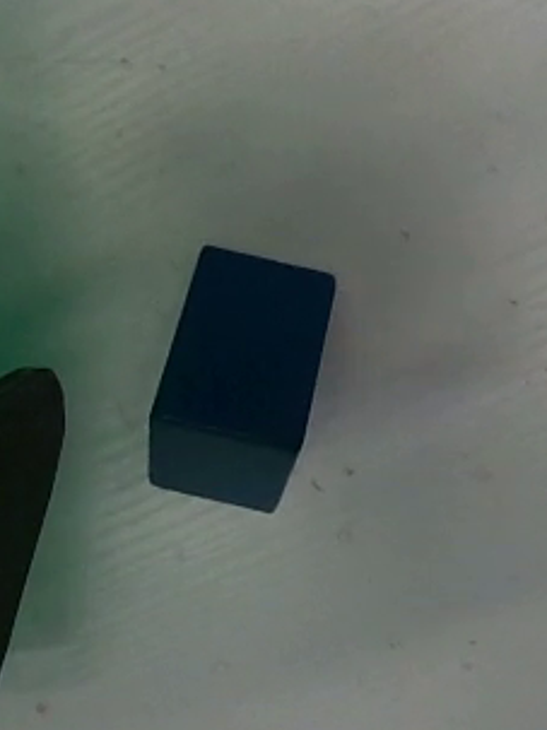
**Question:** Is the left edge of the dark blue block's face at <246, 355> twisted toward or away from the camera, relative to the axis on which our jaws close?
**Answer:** Toward.

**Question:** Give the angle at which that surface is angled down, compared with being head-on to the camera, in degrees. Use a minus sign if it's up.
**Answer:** -24

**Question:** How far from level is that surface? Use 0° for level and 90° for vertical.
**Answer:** 43 deg.

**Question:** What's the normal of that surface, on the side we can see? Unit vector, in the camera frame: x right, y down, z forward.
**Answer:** x=0.11, y=-0.39, z=-0.91

